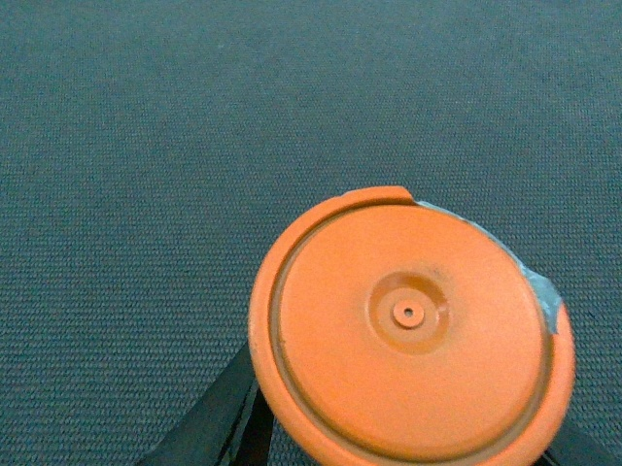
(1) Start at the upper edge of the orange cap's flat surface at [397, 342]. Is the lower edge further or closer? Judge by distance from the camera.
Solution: Closer.
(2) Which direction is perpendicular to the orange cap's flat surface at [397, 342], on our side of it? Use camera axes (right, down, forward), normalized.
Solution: (-0.02, -0.40, -0.92)
